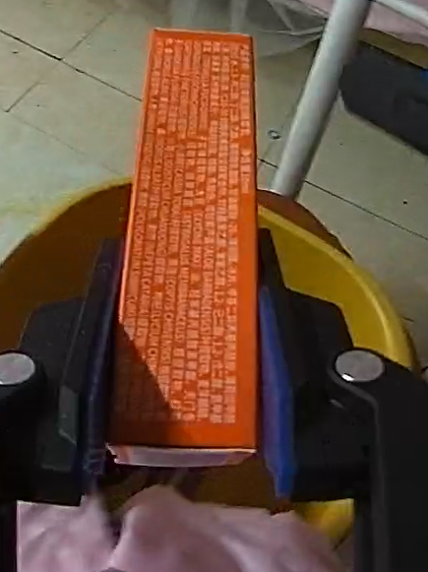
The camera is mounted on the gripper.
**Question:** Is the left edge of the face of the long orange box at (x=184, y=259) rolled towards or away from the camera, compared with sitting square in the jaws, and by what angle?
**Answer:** 0 deg

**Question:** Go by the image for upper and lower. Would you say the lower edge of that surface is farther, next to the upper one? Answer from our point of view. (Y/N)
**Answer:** N

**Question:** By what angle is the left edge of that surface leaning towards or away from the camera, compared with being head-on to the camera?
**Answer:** 1 deg towards

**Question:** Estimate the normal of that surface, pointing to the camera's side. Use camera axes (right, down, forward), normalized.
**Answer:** [0.05, -0.41, -0.91]

